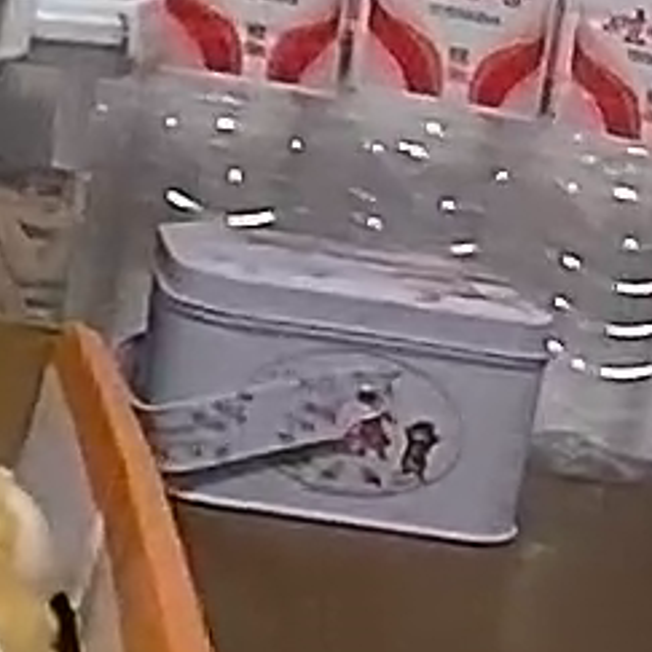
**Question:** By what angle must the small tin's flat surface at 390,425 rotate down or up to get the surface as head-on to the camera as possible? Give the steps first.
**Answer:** Normal (right, down, forward): x=0.22, y=0.17, z=-0.96
Result: Turn it up by 13 degrees.

